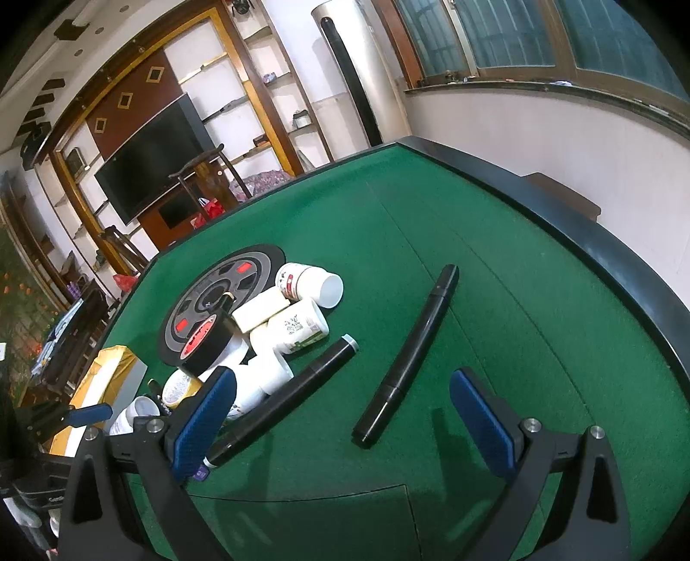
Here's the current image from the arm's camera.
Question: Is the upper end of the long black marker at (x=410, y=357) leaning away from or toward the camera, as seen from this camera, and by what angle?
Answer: Away by 34 deg

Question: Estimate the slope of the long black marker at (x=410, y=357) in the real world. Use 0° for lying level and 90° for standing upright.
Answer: 3 deg

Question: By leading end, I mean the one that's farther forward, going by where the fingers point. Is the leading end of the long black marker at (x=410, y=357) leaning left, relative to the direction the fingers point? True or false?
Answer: False

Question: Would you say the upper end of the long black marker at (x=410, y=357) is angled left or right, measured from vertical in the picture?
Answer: Right

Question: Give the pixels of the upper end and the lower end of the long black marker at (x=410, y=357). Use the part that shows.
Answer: (x=454, y=264) and (x=359, y=445)

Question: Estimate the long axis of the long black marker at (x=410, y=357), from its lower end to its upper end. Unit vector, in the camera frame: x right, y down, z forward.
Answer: (0.53, -0.63, 0.57)

